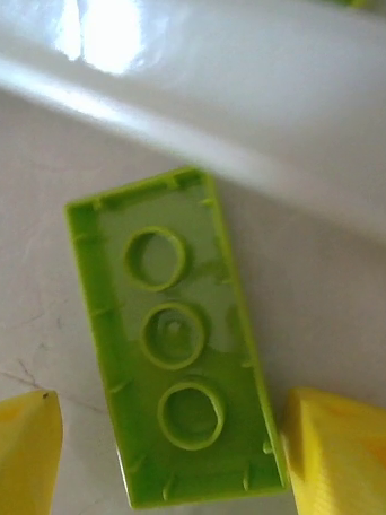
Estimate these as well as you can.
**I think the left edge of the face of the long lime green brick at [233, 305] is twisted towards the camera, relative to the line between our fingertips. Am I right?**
nope

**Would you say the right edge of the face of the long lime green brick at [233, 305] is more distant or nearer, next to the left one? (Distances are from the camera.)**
nearer

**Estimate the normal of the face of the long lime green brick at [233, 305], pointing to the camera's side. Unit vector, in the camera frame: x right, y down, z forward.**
x=-0.24, y=-0.01, z=-0.97

